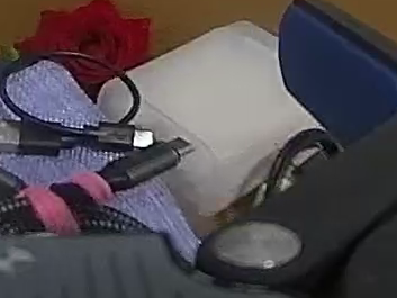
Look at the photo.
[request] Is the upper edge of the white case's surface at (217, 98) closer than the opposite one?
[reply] no
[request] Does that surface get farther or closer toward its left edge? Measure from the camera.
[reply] closer
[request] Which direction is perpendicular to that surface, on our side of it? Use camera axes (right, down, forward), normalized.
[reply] x=0.19, y=-0.71, z=-0.68
